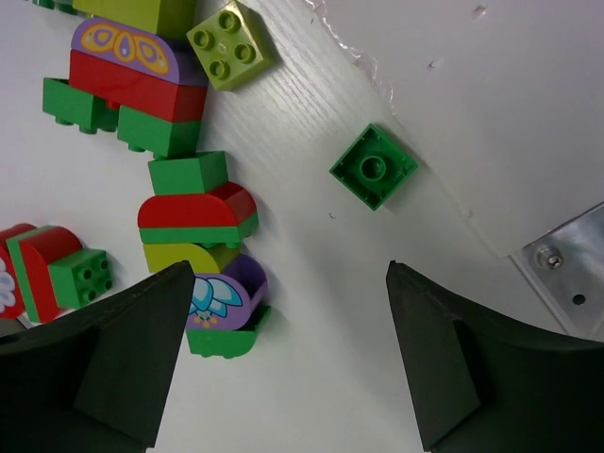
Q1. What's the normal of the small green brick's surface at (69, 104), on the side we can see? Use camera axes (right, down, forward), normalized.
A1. x=-0.22, y=0.33, z=-0.92

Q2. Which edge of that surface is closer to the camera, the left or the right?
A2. The right edge

